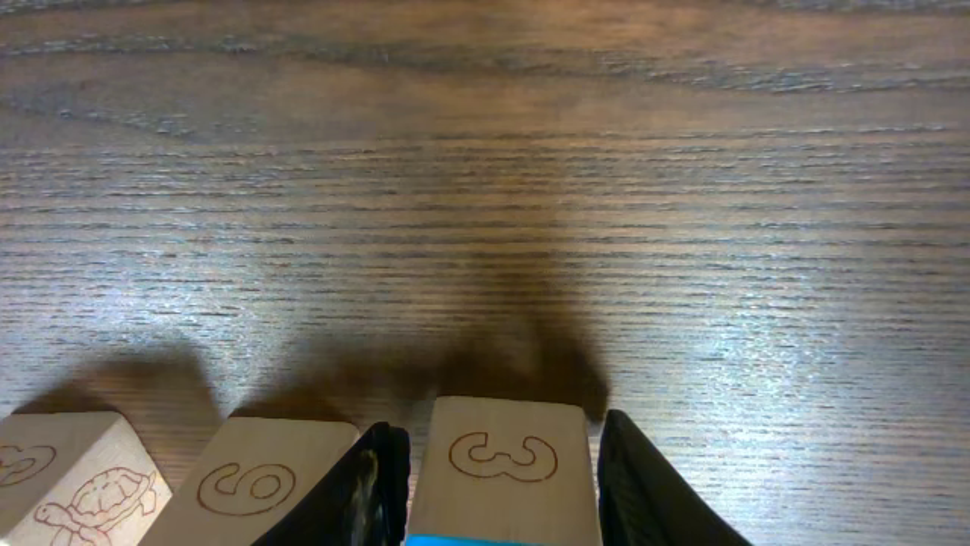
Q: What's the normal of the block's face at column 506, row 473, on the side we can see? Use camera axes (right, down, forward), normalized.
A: [0.01, -0.87, -0.50]
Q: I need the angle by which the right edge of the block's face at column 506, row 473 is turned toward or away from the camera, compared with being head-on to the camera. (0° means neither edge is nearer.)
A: Away from the camera by 3°.
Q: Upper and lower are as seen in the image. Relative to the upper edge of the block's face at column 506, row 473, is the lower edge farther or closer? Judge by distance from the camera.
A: Closer.
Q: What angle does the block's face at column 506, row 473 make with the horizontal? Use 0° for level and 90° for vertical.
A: 88°.
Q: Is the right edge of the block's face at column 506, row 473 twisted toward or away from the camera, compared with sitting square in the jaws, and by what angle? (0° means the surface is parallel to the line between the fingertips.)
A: 0°.
